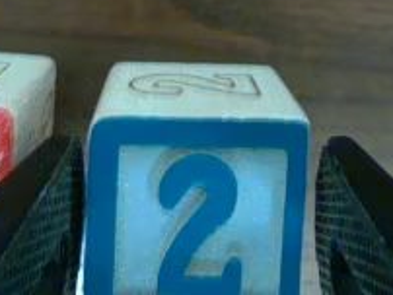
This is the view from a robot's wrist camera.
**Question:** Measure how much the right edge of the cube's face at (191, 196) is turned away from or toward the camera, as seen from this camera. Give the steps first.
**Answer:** Normal (right, down, forward): x=0.06, y=0.34, z=-0.94
Result: Away by 3°

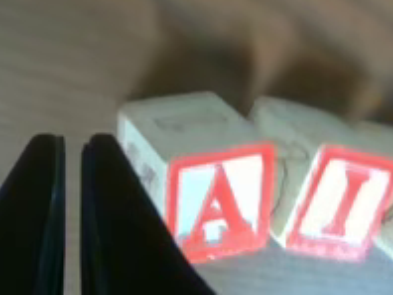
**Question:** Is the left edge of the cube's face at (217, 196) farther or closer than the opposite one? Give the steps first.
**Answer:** Normal (right, down, forward): x=0.44, y=0.46, z=-0.77
Result: Closer

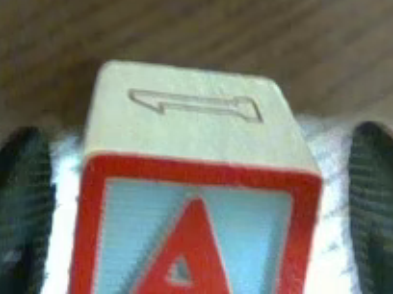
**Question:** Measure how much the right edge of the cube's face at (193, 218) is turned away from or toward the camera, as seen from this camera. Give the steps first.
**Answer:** Normal (right, down, forward): x=0.07, y=0.45, z=-0.89
Result: Away by 5°

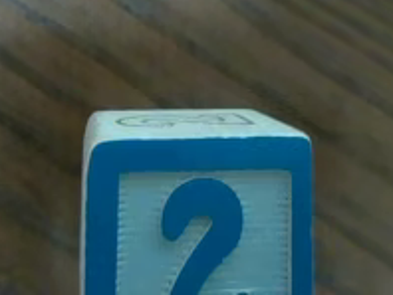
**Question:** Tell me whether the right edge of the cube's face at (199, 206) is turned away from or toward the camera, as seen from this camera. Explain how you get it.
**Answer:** Normal (right, down, forward): x=0.18, y=0.12, z=-0.98
Result: Away

